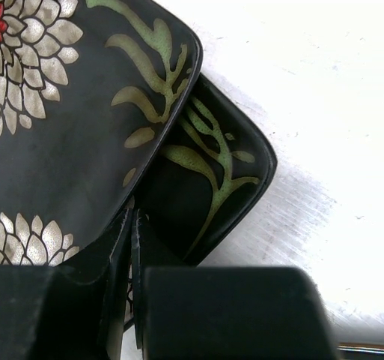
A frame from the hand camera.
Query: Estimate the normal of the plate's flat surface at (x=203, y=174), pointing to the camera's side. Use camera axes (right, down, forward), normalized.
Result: (-0.31, 0.06, -0.95)
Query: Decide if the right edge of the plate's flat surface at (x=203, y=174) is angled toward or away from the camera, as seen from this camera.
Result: toward
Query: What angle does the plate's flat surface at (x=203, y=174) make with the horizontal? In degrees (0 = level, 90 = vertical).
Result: 6 degrees
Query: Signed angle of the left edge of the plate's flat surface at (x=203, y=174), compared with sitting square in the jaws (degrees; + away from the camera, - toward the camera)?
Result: 27
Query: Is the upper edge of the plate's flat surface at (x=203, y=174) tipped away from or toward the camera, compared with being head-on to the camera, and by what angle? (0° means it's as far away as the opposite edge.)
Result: toward by 2 degrees
